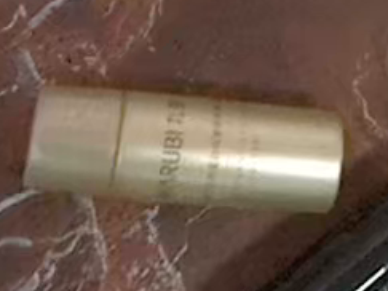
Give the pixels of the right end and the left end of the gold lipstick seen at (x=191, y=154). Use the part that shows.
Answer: (x=346, y=169) and (x=28, y=139)
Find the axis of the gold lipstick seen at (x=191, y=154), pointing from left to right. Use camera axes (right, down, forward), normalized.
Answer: x=0.99, y=0.12, z=0.12
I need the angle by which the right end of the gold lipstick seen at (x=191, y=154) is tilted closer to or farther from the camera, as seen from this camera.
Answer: 7° farther from the camera.
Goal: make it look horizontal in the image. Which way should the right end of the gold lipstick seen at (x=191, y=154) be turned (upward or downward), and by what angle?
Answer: Turn it 5° upward.
